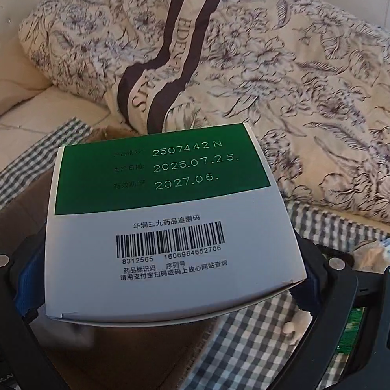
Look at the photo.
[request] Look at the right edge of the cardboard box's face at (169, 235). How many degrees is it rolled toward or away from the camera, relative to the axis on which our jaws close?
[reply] 2° toward.
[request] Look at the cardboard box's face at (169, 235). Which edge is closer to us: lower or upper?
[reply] Lower.
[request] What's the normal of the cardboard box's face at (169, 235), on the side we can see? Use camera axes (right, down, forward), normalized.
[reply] [0.05, -0.48, -0.88]
